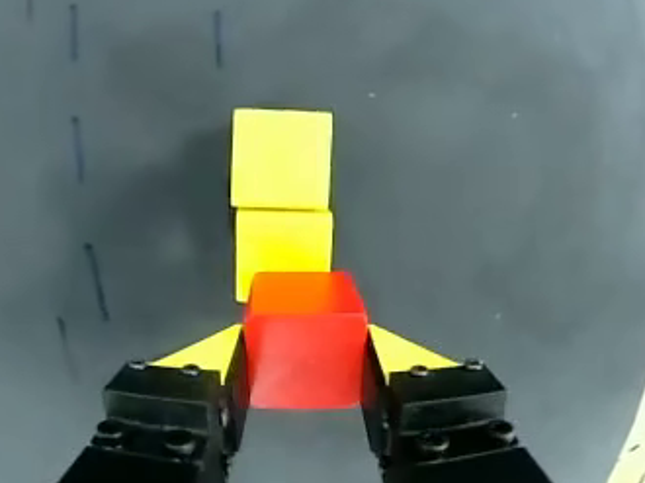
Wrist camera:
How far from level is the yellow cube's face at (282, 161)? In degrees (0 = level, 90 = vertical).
2°
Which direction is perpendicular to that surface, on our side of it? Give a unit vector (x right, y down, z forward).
(0.16, 0.19, -0.97)
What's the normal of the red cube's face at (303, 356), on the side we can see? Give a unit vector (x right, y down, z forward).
(0.04, 0.32, -0.95)
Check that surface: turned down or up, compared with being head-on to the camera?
down
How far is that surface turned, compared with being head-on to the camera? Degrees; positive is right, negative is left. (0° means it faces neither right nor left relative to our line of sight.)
0
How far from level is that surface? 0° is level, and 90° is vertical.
8°
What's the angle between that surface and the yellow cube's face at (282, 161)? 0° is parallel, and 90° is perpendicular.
10°
